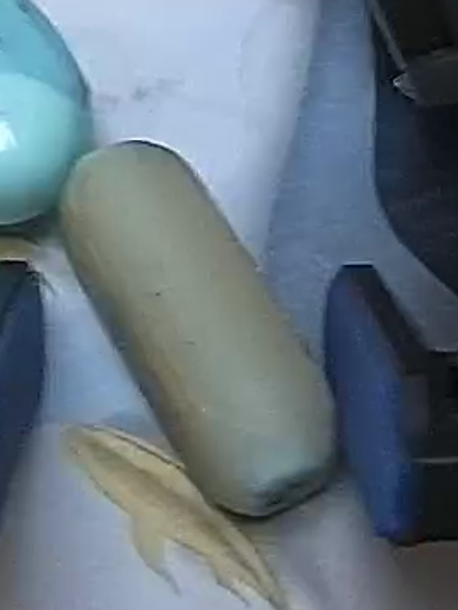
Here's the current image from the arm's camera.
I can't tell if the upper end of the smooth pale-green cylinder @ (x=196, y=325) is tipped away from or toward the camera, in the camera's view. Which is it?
away

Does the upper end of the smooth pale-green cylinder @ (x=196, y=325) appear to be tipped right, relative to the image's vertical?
no

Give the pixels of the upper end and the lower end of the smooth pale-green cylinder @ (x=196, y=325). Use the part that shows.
(x=94, y=150) and (x=301, y=498)

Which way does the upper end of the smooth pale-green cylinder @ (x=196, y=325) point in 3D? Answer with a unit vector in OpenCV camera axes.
[-0.49, -0.81, 0.31]

